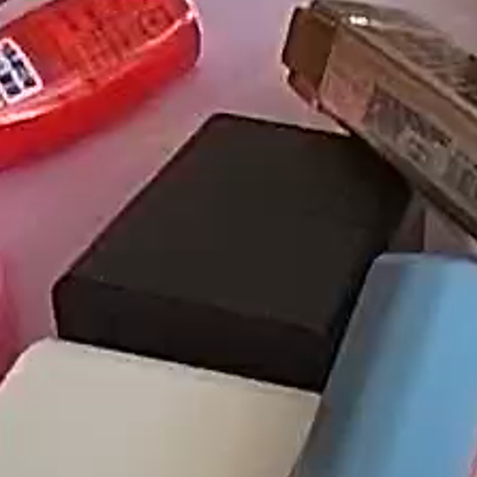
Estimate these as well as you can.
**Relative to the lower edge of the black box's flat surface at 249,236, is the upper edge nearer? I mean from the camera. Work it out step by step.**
Normal (right, down, forward): [-0.03, -0.83, -0.56]
Result: No.

